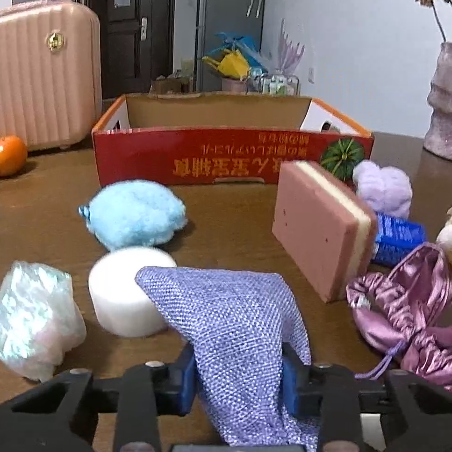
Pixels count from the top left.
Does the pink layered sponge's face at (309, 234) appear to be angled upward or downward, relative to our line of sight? down
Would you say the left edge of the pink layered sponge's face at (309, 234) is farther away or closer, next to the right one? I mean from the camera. farther away
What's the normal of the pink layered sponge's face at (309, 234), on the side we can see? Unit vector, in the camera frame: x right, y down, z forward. x=-0.94, y=0.12, z=-0.31
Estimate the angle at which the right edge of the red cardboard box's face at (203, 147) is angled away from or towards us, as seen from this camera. away by 4°
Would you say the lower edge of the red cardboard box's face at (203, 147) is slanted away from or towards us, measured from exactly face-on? away
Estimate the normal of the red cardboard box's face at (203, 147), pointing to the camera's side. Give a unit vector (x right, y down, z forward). x=0.12, y=0.56, z=-0.82
